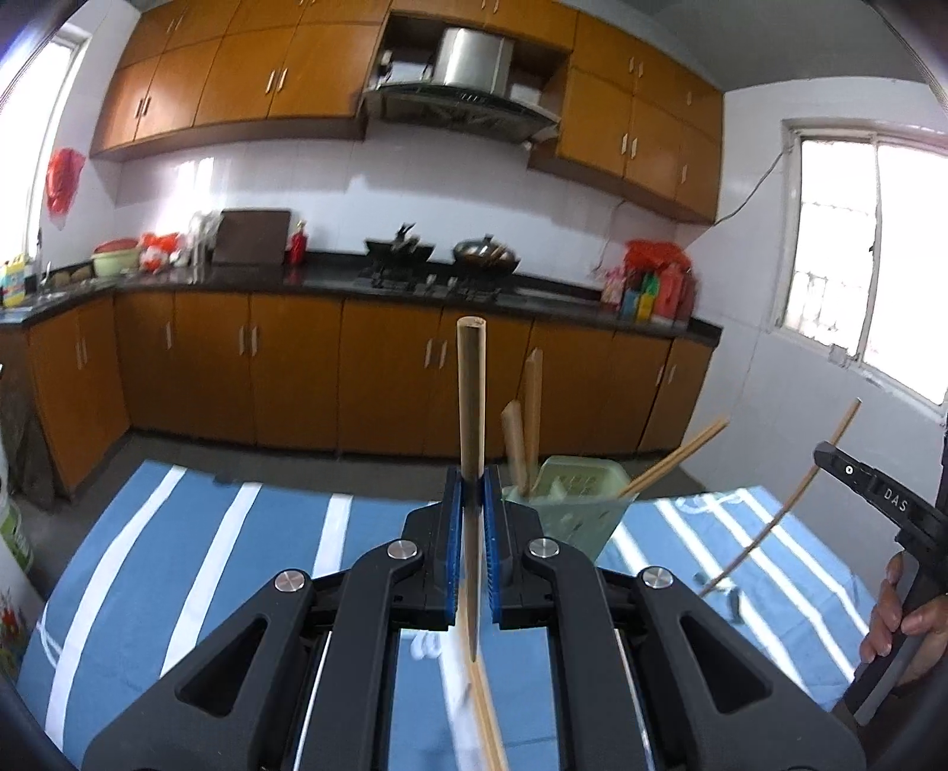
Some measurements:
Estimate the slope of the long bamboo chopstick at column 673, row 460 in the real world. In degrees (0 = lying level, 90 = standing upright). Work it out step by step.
Ends: left column 617, row 498; right column 727, row 418
Axis, right to left (right, down, forward): x=-0.47, y=0.62, z=0.62
Up: x=0.18, y=-0.92, z=-0.35
Result: 61°

